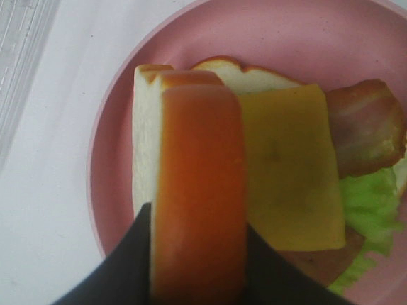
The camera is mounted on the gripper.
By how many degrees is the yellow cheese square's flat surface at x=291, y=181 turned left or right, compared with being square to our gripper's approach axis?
Left by 16°.
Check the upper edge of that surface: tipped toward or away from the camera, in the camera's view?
Toward.
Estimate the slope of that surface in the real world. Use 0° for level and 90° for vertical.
2°.
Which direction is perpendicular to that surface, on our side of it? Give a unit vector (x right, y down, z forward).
(-0.17, 0.10, -0.98)
